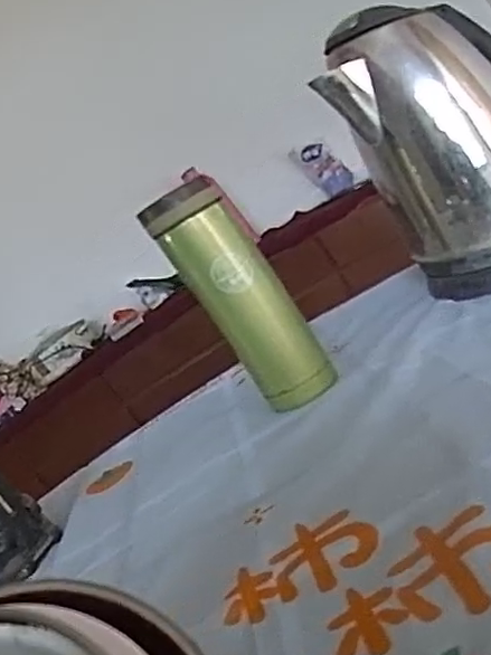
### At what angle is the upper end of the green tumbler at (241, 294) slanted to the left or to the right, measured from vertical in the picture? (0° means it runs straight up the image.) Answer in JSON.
{"direction": "left", "degrees": 34}

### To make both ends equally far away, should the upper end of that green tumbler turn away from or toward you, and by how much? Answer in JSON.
{"turn": "away", "degrees": 6}

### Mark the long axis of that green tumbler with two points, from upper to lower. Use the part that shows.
(169, 191) and (309, 402)

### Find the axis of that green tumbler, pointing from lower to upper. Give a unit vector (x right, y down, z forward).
x=-0.52, y=-0.84, z=-0.15

